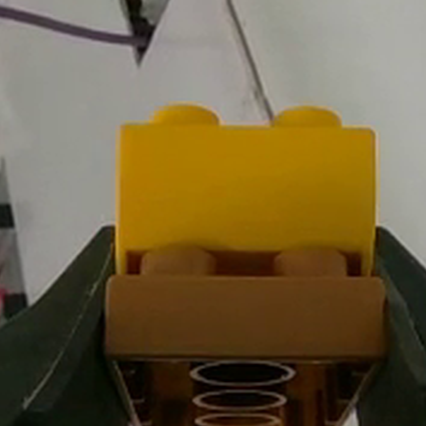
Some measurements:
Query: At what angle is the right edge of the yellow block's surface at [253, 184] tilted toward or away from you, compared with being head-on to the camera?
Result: 0°
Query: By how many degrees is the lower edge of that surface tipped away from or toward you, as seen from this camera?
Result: toward by 3°
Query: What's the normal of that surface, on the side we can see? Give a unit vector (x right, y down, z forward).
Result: [-0.05, -0.02, -1.00]
